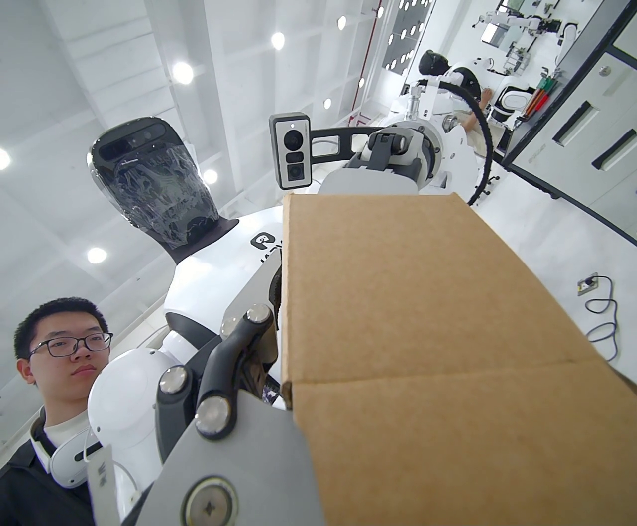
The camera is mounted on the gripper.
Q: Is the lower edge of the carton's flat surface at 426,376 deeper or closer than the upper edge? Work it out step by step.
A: Normal (right, down, forward): (0.01, -0.65, -0.76)
Result: Closer.
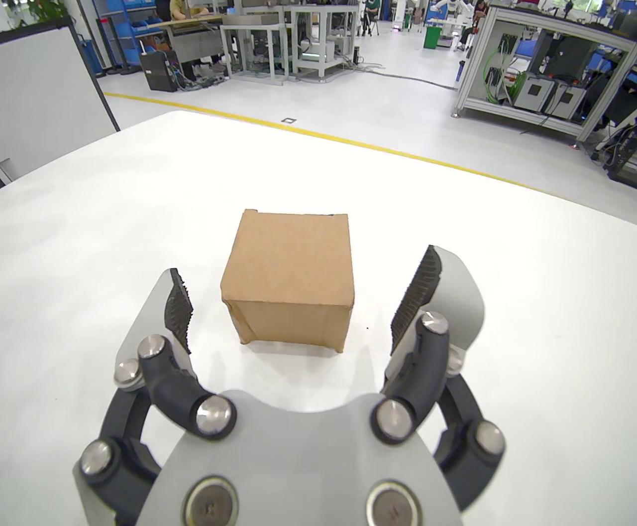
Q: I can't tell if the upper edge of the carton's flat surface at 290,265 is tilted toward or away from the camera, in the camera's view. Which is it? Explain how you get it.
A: Normal (right, down, forward): (0.04, -0.53, -0.84)
Result: Away from the camera.
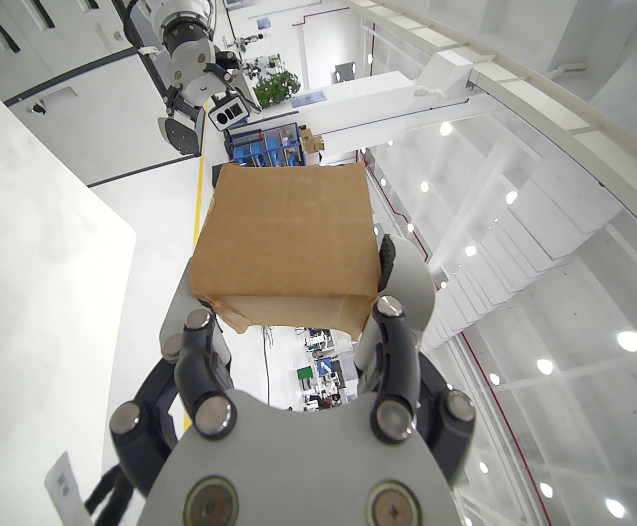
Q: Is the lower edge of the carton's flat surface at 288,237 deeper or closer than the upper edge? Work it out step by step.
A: Normal (right, down, forward): (-0.01, -0.44, -0.90)
Result: Closer.
